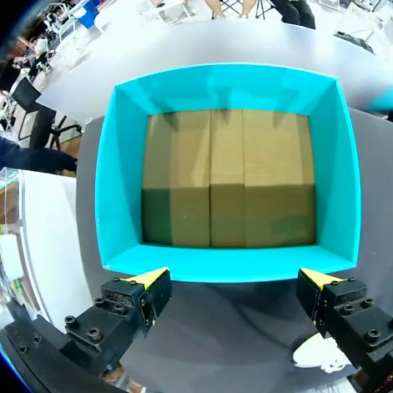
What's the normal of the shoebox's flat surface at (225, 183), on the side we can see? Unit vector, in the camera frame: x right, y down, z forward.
x=-0.21, y=-0.04, z=-0.98
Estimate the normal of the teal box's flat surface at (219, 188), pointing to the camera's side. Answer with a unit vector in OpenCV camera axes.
x=-0.21, y=-0.04, z=-0.98
